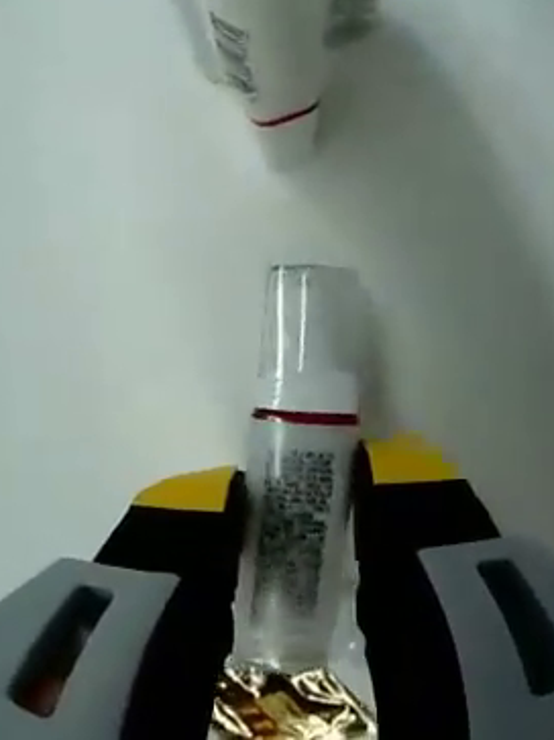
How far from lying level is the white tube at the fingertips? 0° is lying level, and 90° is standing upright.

4°

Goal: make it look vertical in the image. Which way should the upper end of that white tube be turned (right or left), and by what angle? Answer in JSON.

{"turn": "left", "degrees": 5}

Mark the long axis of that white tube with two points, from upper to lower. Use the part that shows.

(314, 265) and (281, 669)

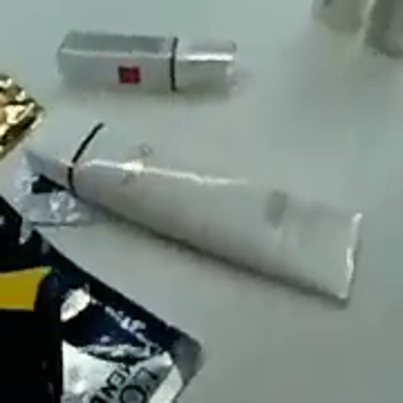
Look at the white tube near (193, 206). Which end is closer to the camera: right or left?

Right

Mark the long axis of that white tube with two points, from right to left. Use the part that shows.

(358, 263) and (35, 134)

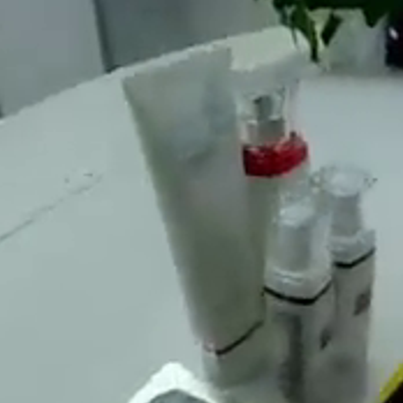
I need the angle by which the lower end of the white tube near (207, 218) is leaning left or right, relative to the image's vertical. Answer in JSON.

{"direction": "right", "degrees": 13}

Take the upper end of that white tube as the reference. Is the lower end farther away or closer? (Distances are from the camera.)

Farther away

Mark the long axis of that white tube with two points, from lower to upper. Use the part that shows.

(245, 380) and (173, 57)

